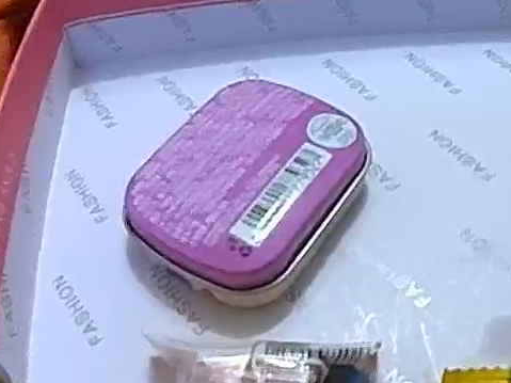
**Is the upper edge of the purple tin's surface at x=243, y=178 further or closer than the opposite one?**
Further.

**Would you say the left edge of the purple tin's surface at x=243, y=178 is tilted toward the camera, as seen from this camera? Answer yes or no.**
No.

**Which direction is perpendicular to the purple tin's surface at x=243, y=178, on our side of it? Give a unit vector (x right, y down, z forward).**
x=-0.11, y=-0.63, z=-0.77

